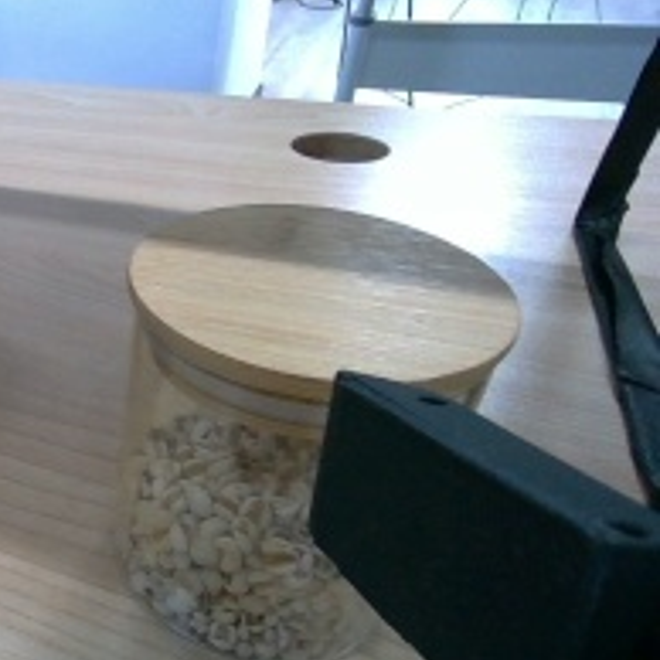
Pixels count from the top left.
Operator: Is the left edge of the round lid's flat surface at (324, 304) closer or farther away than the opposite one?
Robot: closer
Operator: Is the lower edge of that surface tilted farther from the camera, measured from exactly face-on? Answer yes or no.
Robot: no
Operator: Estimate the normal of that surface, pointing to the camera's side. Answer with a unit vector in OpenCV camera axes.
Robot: [0.20, -0.83, -0.53]
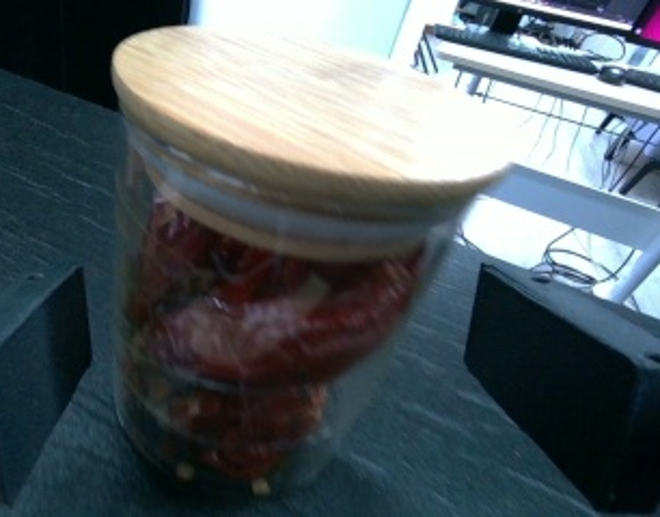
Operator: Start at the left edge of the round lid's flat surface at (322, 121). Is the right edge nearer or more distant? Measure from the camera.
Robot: more distant
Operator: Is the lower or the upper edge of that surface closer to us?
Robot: the lower edge
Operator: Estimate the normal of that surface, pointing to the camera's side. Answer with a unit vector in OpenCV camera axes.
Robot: [0.28, -0.76, -0.58]
